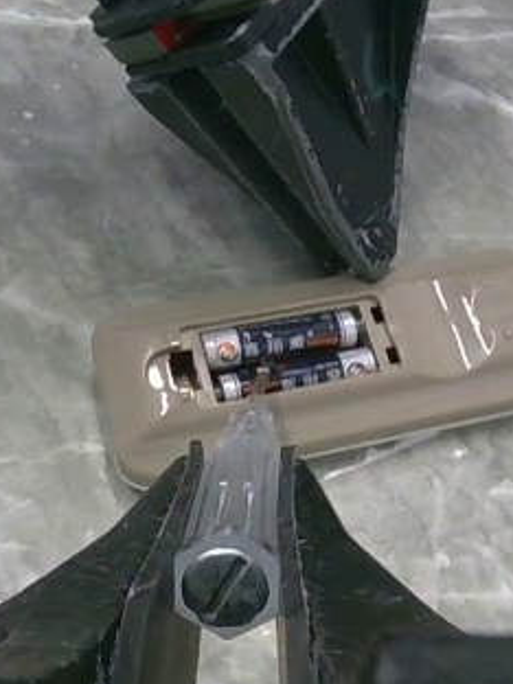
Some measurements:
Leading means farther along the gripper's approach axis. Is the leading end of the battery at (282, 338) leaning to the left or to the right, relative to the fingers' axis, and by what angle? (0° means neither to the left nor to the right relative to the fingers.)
73° right
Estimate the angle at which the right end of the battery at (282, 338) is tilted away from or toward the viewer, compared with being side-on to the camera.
15° away
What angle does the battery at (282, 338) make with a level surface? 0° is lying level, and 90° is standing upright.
1°
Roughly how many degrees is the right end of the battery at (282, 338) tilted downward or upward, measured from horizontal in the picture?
10° up
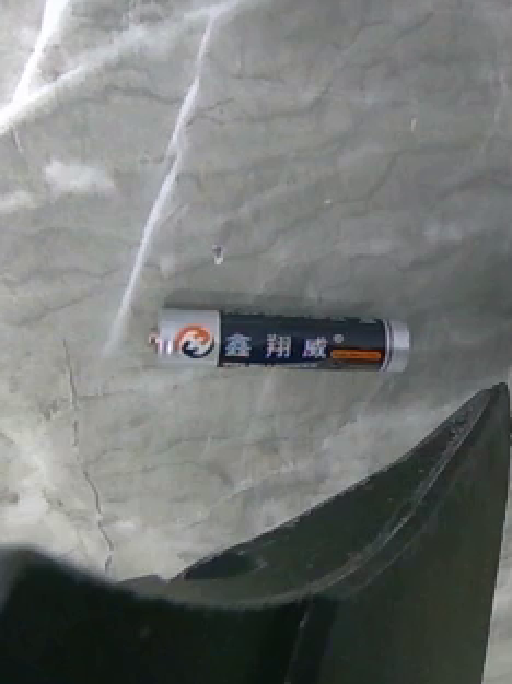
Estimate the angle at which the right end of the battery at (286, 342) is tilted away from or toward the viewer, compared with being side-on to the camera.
11° away
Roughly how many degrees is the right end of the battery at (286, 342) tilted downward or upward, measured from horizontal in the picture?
2° down
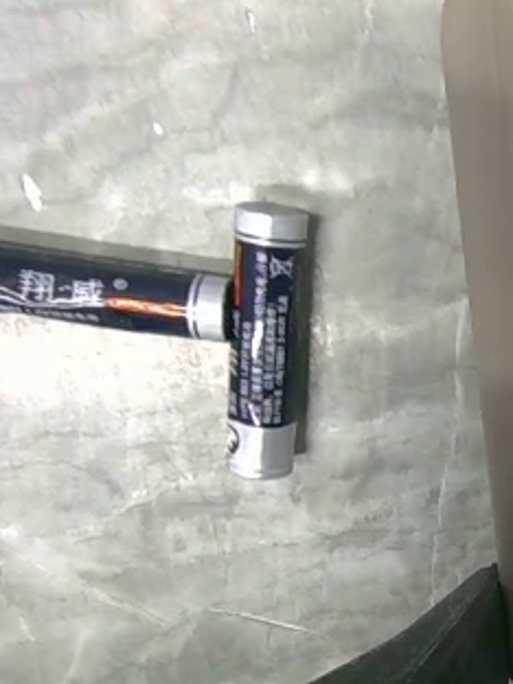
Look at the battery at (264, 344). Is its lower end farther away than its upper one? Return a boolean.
true
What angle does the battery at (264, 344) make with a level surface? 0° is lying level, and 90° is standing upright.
0°
